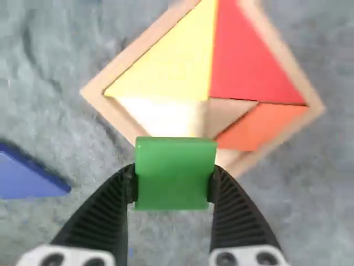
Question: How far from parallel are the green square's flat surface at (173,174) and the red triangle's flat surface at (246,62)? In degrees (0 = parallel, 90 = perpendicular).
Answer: 3 degrees.

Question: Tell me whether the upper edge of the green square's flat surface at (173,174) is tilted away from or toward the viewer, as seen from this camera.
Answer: Toward.

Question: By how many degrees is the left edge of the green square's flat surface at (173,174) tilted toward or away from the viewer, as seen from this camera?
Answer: 4 degrees toward.

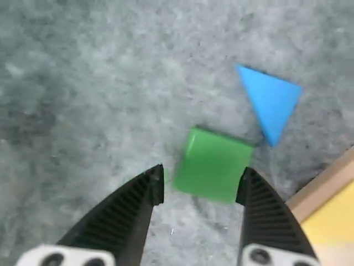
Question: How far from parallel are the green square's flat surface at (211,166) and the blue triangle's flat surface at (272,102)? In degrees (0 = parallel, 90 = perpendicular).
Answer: 4 degrees.

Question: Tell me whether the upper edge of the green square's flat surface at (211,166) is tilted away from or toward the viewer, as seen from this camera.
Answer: Toward.

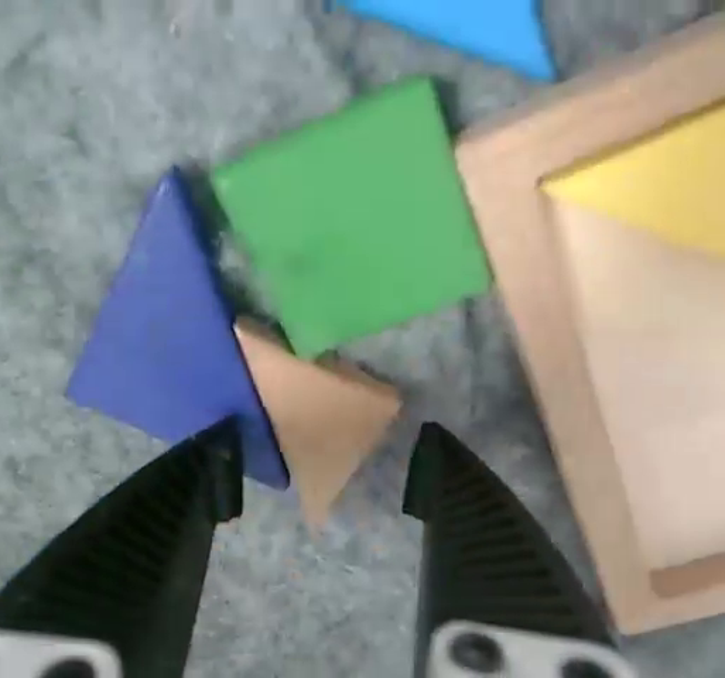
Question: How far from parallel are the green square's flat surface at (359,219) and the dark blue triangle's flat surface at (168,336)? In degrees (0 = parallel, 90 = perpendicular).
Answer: 2 degrees.

